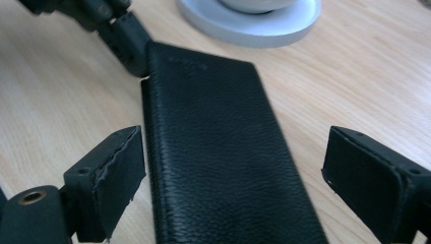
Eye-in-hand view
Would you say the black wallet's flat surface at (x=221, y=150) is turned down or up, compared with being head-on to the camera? Up
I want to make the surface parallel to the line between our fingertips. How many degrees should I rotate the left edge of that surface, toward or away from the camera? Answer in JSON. {"turn": "away", "degrees": 17}
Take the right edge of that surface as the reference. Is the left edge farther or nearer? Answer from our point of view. Nearer
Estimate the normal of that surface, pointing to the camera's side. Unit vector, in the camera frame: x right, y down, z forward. (0.29, -0.54, -0.79)
